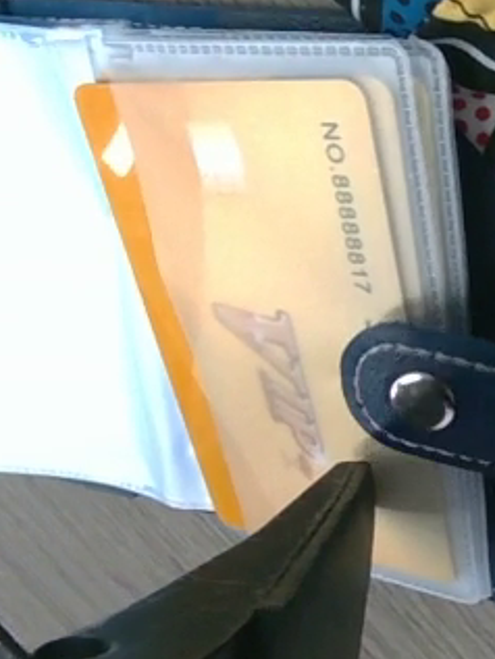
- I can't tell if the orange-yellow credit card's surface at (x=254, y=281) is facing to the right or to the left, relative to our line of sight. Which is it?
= Left.
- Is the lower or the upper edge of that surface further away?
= Lower.
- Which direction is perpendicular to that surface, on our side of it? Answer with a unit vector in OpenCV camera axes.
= [-0.58, 0.47, -0.66]
